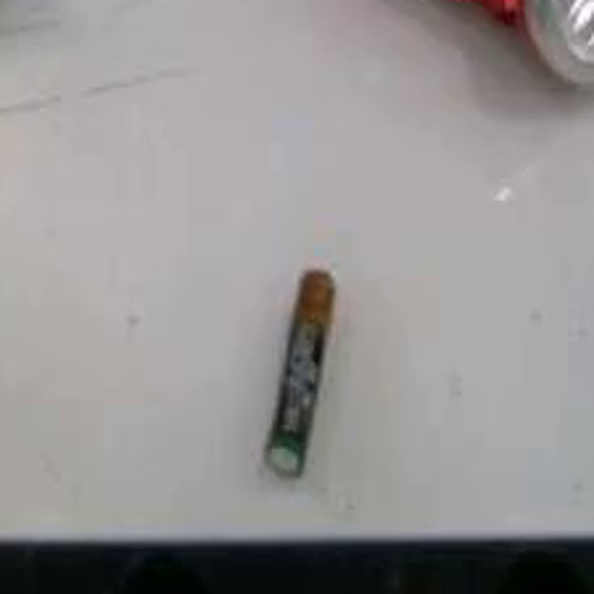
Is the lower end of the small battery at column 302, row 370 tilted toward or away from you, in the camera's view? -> Toward me
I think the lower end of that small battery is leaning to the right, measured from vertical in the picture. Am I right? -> No
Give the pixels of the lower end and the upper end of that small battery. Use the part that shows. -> column 282, row 476 and column 321, row 269
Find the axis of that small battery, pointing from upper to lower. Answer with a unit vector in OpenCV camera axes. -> [-0.23, 0.78, -0.58]
